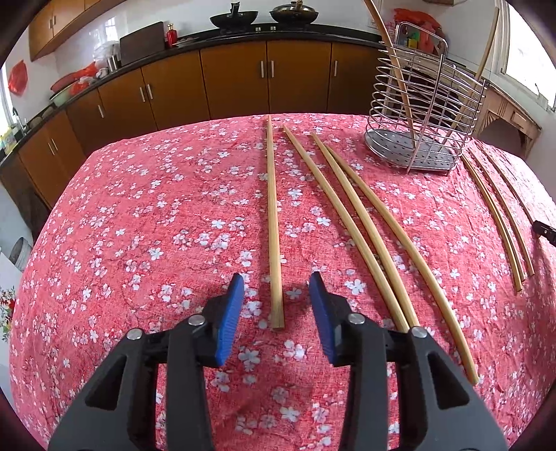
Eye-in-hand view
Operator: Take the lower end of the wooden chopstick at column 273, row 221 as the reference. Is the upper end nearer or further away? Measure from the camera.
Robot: Further away
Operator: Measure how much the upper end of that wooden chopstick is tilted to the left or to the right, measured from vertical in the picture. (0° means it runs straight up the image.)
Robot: 2° left
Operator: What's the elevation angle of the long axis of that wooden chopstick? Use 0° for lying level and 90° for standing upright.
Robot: 0°
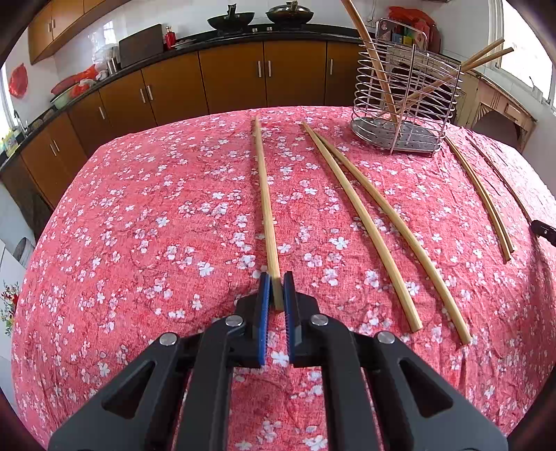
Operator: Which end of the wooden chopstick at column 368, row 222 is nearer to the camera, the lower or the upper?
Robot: Lower
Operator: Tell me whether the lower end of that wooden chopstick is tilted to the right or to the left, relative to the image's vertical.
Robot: Right
